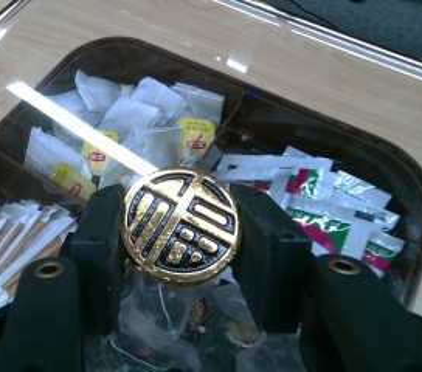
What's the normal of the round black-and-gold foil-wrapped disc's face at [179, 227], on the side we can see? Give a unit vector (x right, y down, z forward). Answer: (0.12, -0.39, -0.91)
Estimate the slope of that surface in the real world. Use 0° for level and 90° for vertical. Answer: 4 deg.
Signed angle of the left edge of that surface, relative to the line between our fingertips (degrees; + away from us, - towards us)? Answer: 3
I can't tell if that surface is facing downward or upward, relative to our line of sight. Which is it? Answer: Up.
